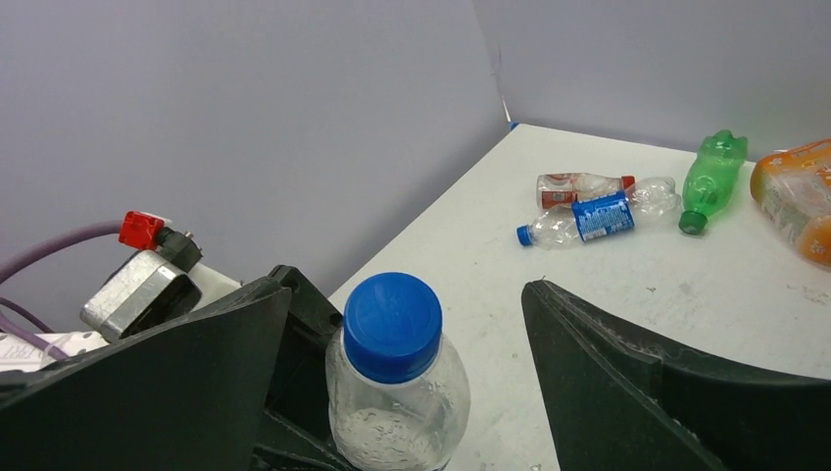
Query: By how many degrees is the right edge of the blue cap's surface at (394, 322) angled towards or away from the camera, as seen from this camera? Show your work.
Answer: Normal (right, down, forward): x=-0.05, y=-0.42, z=-0.90
Result: Towards the camera by 6 deg.
